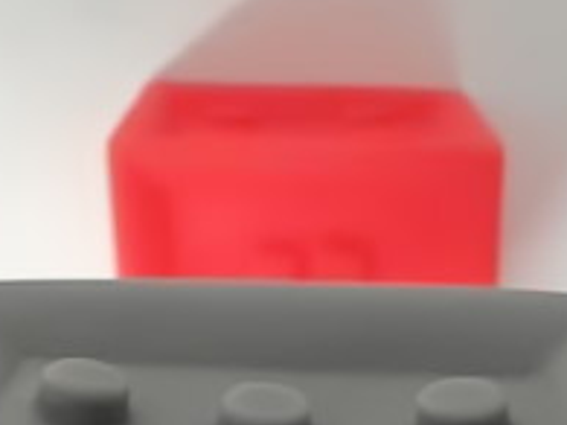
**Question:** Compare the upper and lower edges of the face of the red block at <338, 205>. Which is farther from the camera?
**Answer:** the lower edge

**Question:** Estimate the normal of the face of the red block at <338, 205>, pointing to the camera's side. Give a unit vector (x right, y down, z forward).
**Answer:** (-0.02, 0.28, -0.96)

